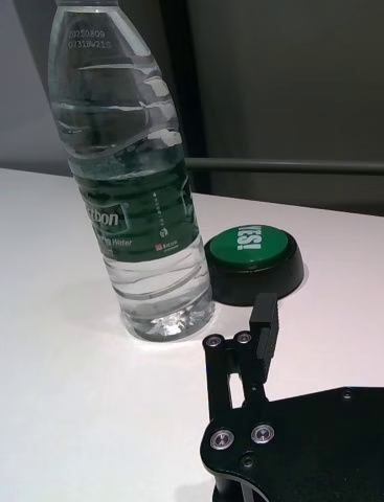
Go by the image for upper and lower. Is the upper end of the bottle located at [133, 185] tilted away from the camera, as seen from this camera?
No.
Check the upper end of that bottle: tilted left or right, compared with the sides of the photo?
Left.
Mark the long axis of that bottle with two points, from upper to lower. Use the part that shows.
[83, 0] and [175, 339]
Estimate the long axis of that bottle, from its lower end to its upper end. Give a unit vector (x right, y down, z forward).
x=-0.18, y=-0.88, z=-0.44
